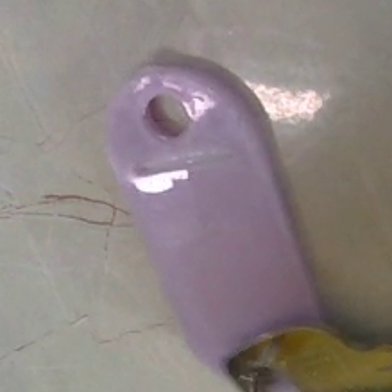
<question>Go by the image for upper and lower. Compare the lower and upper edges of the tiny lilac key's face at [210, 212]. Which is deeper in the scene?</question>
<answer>The lower edge</answer>
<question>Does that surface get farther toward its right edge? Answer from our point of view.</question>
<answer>No</answer>
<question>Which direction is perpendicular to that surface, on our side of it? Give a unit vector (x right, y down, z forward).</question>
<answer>(-0.48, 0.46, -0.75)</answer>
